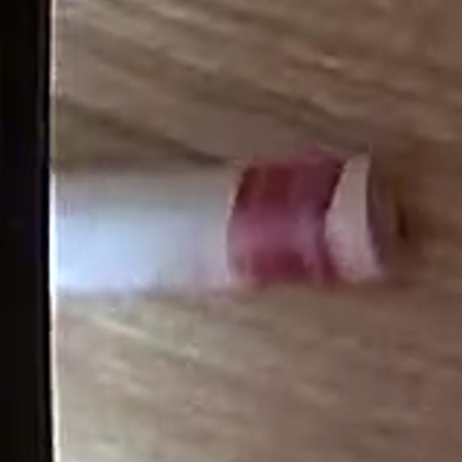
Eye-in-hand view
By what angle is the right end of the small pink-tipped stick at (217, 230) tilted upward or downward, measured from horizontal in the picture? 5° upward
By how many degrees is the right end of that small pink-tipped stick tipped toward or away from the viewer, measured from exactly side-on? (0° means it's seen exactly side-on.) 27° toward the viewer
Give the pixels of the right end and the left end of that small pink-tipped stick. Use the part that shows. (390, 211) and (43, 241)
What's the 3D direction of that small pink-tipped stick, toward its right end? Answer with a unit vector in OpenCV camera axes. [0.89, -0.12, -0.44]
